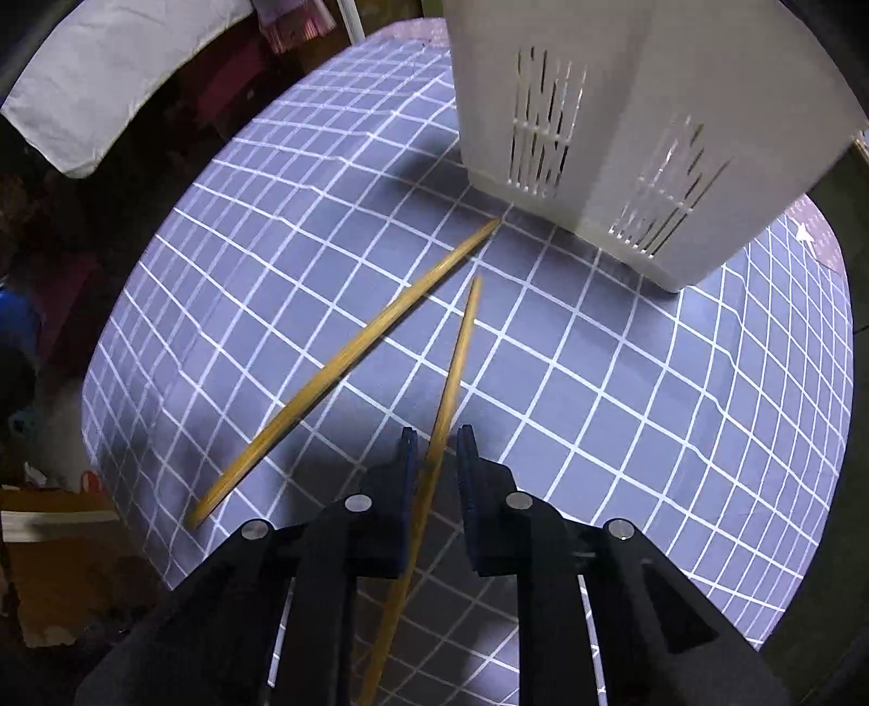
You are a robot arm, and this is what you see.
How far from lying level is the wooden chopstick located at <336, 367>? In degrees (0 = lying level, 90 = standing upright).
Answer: 1 degree
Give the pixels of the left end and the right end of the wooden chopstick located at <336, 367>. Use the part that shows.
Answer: <188, 527> and <499, 219>
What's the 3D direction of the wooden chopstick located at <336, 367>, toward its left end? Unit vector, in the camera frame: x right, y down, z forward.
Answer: [-0.72, 0.69, -0.08]
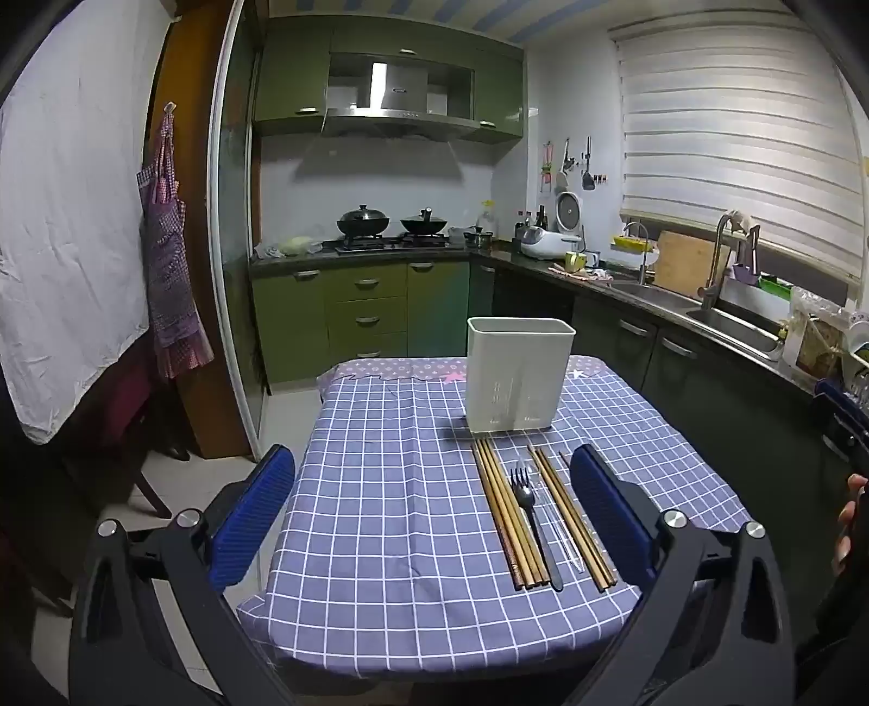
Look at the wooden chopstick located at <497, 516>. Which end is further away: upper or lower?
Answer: upper
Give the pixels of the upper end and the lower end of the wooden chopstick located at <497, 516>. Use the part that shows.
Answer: <473, 443> and <520, 588>
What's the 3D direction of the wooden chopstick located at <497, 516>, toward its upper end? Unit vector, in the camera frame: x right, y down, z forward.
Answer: [-0.12, -0.40, 0.91]
